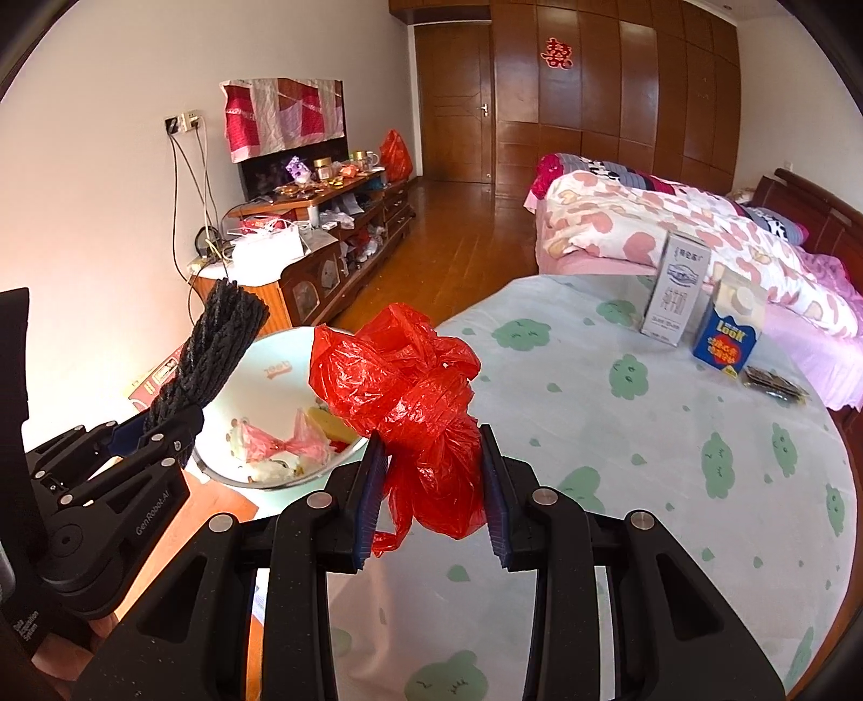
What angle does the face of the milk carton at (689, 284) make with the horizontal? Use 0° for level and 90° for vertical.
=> 88 degrees.
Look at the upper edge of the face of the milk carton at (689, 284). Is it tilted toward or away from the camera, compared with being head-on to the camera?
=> Toward.
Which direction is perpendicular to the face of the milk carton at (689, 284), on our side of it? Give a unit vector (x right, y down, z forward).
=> (-0.54, 0.57, -0.62)
